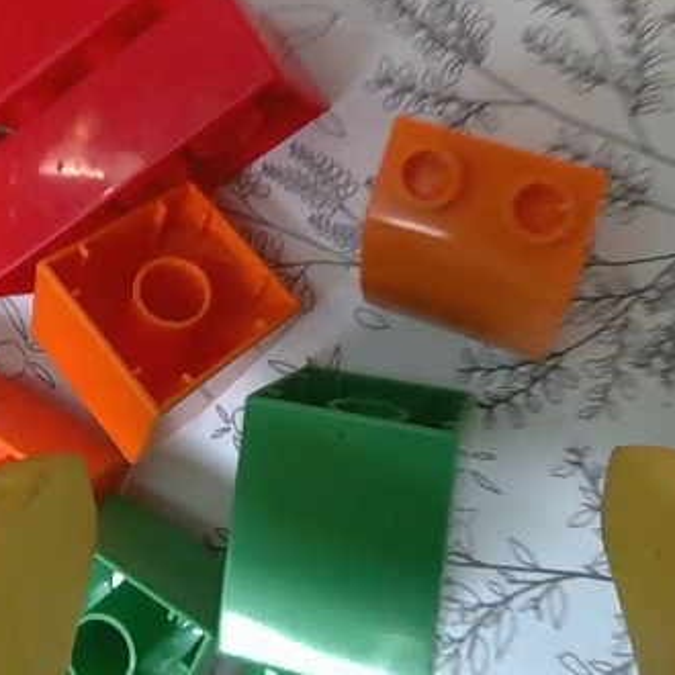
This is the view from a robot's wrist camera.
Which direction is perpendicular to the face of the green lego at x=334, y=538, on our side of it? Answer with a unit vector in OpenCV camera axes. x=-0.24, y=0.11, z=-0.96
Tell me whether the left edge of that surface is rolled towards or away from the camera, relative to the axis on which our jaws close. away
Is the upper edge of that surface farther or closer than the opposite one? closer
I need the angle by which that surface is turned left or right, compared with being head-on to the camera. 15° left
